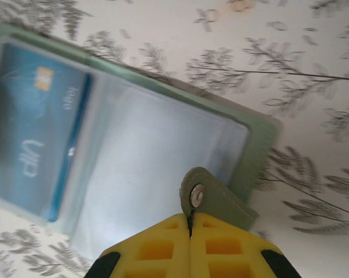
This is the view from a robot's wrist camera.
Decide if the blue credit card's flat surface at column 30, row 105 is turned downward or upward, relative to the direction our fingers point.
upward

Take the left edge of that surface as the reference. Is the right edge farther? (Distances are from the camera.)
no

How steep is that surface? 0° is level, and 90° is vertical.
3 degrees

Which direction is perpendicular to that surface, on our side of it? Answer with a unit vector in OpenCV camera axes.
[-0.22, 0.11, -0.97]

